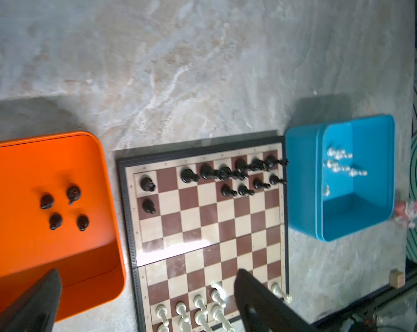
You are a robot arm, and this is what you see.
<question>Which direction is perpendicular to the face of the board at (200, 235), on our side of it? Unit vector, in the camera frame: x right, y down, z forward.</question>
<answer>[0.55, 0.07, -0.83]</answer>
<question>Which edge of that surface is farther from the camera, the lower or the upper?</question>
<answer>Lower.</answer>
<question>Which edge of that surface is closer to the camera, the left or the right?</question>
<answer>Left.</answer>
